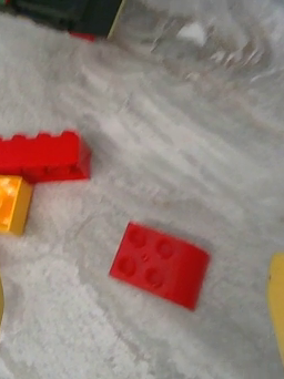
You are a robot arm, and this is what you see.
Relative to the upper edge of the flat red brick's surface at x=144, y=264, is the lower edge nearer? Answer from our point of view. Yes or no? yes
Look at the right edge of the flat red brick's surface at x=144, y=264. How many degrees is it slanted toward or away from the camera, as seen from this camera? 5 degrees toward
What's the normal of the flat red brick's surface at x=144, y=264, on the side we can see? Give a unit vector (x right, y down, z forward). (-0.09, -0.30, -0.95)
